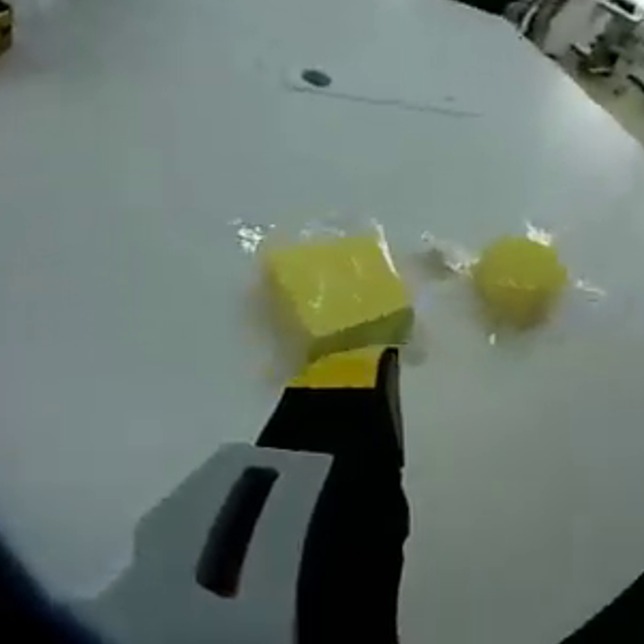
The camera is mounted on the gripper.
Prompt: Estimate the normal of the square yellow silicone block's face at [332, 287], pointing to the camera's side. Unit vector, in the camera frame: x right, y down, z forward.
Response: [0.18, -0.54, -0.82]

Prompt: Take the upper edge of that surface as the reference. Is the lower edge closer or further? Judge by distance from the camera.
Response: Closer

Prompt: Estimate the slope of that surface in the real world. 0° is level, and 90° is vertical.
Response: 0°

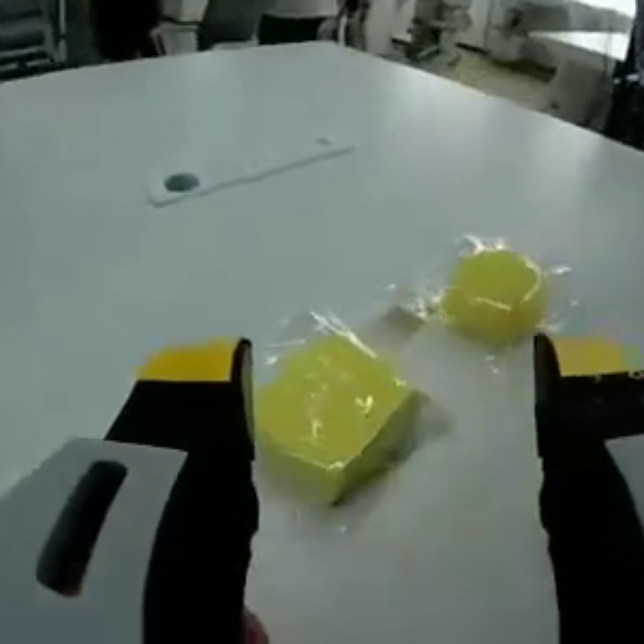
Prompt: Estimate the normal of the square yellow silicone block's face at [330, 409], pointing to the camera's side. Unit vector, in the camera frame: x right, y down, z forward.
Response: [0.04, -0.69, -0.72]

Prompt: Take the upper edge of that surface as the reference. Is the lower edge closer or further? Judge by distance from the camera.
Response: Closer

